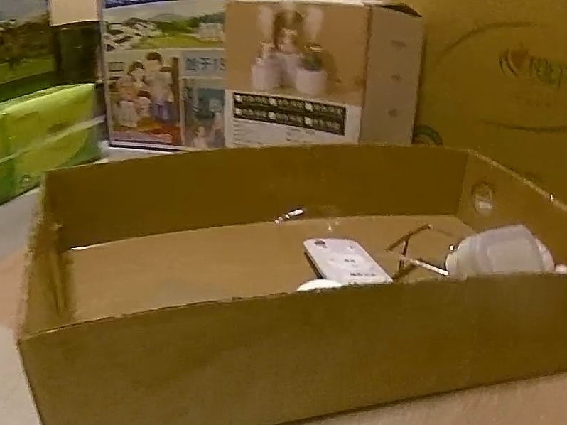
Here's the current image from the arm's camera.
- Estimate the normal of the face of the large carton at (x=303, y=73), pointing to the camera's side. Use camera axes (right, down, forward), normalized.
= (-0.52, 0.28, -0.81)
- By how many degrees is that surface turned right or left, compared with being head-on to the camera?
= 29° left
